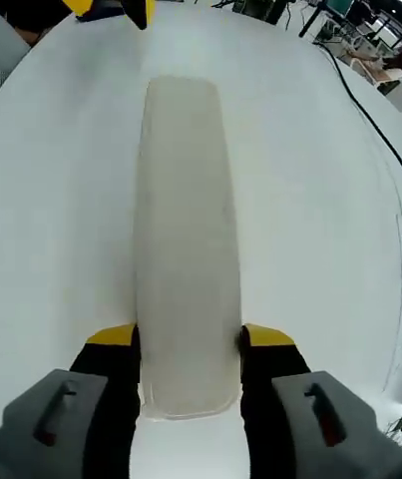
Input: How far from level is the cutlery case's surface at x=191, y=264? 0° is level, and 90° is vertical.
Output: 5 degrees.
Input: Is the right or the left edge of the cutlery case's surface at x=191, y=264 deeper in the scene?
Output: Right.
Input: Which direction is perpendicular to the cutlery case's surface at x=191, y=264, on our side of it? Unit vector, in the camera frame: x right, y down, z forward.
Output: [0.21, -0.25, -0.94]
